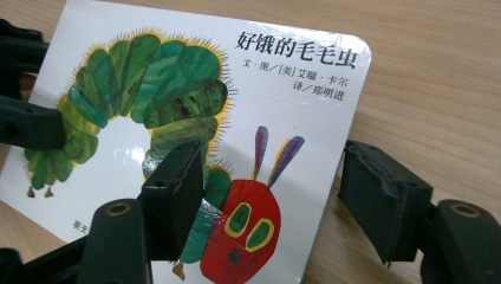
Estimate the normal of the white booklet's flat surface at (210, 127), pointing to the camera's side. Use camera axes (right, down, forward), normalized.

[-0.31, -0.15, -0.94]

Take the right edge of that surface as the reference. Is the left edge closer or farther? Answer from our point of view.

farther

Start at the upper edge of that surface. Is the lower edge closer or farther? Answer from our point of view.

closer

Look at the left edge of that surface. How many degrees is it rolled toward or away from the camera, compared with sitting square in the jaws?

19 degrees away

